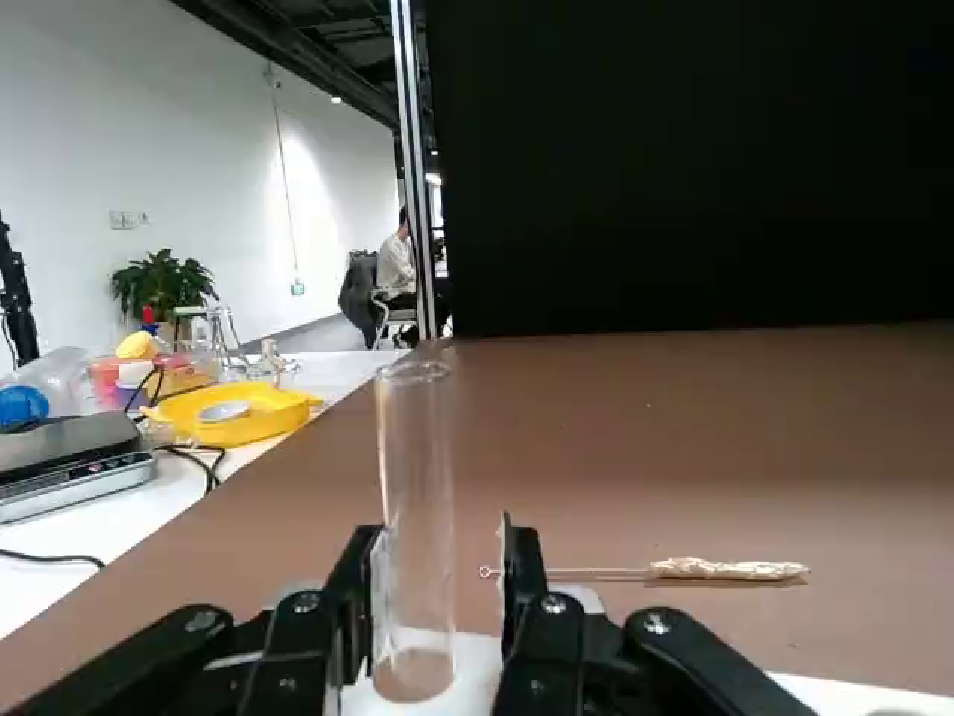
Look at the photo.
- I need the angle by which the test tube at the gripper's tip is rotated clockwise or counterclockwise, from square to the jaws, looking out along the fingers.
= 2 degrees clockwise
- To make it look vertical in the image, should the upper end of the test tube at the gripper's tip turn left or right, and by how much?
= 0 degrees
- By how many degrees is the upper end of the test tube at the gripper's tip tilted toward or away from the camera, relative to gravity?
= 1 degree away
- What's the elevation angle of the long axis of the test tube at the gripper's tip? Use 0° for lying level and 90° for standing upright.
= 84 degrees
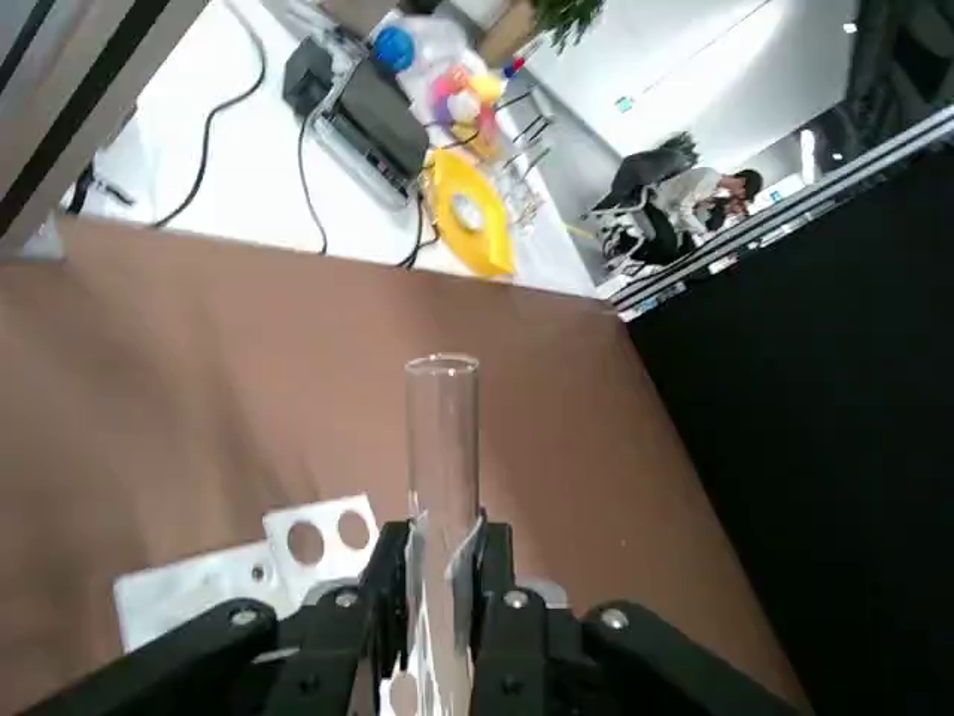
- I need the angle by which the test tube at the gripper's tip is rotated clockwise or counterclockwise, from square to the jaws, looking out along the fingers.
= 3 degrees clockwise
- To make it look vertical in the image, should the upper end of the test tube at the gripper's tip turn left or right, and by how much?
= turn it 2 degrees left
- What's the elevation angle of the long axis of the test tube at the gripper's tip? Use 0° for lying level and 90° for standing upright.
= 30 degrees
